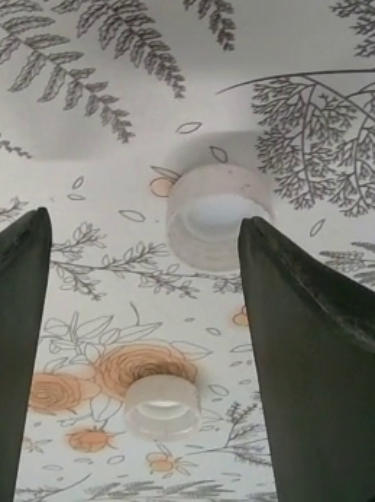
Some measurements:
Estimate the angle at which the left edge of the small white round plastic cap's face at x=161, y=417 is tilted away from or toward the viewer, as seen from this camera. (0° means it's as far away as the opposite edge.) toward by 1 degree
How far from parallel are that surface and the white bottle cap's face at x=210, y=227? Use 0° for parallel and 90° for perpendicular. 16 degrees
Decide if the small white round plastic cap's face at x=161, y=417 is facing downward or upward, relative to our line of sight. down
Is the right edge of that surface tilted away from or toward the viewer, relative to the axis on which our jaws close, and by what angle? 0 degrees
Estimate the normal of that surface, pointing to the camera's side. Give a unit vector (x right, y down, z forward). (0.06, 0.56, -0.82)
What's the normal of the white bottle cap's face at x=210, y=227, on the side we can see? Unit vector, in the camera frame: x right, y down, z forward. (0.04, 0.77, -0.64)
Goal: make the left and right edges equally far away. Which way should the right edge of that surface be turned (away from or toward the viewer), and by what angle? turn it toward the viewer by 6 degrees
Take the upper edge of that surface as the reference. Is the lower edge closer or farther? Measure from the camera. farther
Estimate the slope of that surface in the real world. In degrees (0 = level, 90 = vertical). 5 degrees
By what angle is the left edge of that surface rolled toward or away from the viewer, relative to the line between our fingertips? 0 degrees
